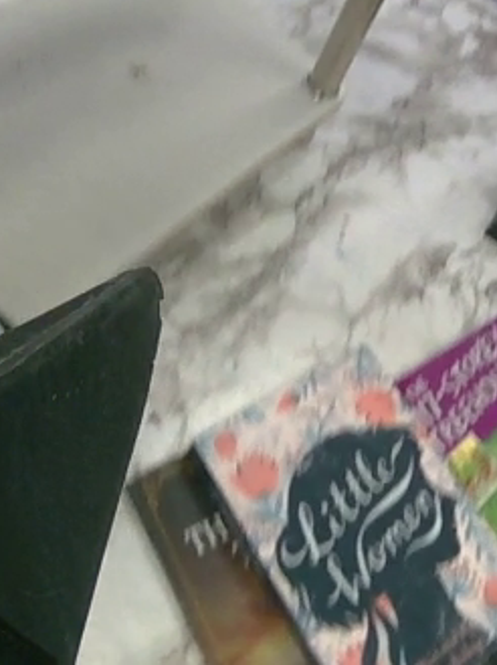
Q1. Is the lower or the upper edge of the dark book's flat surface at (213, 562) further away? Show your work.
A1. Normal (right, down, forward): x=0.21, y=-0.42, z=-0.88
Result: Upper

